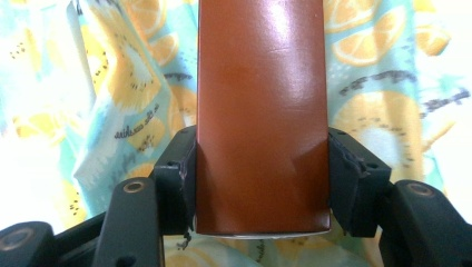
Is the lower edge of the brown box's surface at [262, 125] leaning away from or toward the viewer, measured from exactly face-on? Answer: toward
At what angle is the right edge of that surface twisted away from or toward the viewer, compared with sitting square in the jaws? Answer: 0°
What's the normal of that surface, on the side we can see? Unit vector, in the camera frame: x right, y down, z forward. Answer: x=0.01, y=-0.11, z=-0.99
